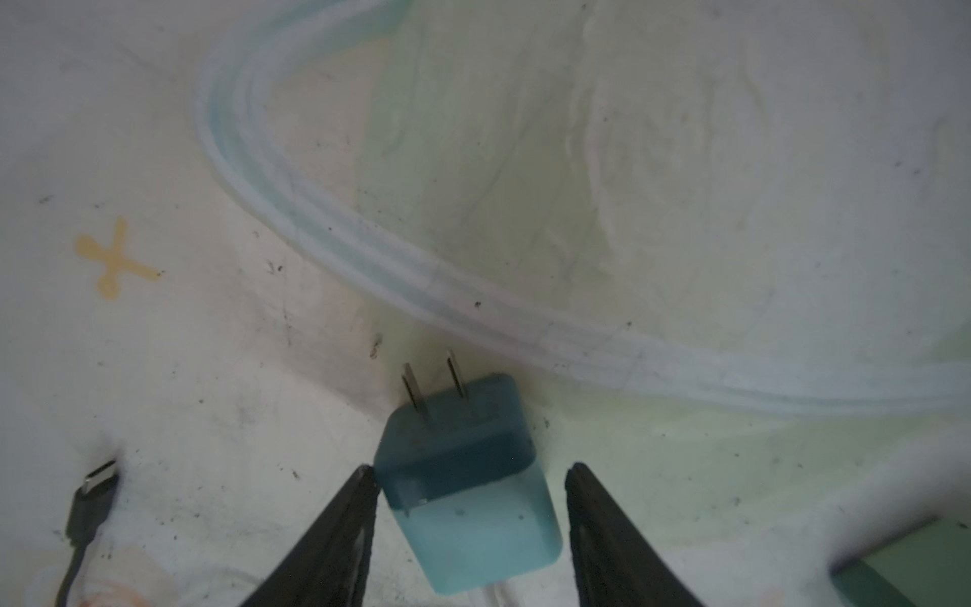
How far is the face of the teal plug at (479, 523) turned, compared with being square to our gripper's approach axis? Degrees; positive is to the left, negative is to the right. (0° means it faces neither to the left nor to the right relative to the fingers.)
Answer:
-1
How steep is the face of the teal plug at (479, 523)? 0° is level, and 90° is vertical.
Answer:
2°
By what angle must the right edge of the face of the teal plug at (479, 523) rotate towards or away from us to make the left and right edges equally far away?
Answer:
turn it towards us by 3°
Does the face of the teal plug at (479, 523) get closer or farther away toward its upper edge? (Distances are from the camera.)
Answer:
closer
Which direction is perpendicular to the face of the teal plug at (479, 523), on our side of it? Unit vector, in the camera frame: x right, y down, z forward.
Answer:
x=0.06, y=0.29, z=-0.95
